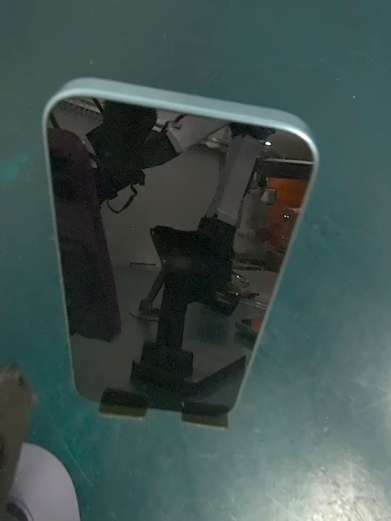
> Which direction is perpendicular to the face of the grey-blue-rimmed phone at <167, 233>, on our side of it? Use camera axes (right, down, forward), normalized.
x=-0.08, y=0.76, z=-0.65
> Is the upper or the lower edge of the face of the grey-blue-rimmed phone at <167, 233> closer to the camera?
Upper.
